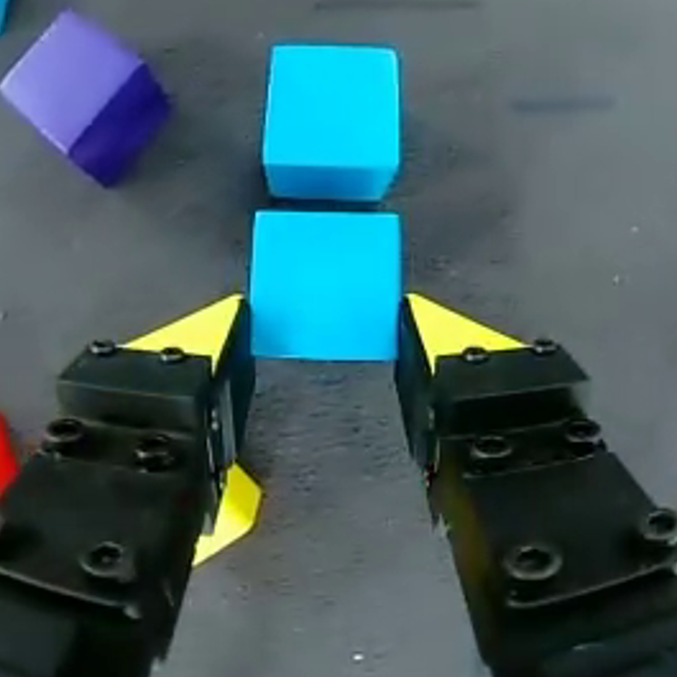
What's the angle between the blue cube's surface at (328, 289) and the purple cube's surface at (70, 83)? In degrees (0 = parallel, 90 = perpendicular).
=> 3 degrees.
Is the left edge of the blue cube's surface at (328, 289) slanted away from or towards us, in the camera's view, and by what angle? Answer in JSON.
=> {"direction": "none", "degrees": 0}
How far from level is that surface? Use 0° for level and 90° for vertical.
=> 3 degrees.
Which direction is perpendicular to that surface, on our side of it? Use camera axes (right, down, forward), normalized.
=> (0.02, 0.07, -1.00)
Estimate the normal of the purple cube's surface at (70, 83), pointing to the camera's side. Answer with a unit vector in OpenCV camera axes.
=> (0.05, 0.03, -1.00)
